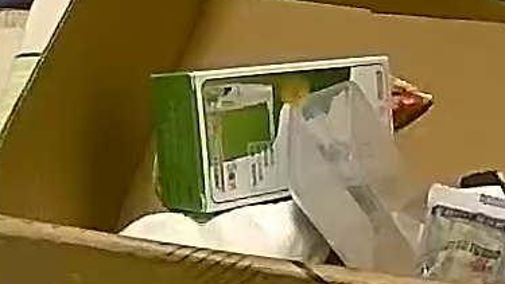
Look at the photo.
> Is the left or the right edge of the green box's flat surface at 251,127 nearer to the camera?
Left
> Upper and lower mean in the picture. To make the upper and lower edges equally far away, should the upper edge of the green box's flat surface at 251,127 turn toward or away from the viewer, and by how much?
Turn it 4 degrees toward the viewer
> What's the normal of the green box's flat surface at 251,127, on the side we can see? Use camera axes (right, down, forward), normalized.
(0.60, -0.04, -0.80)
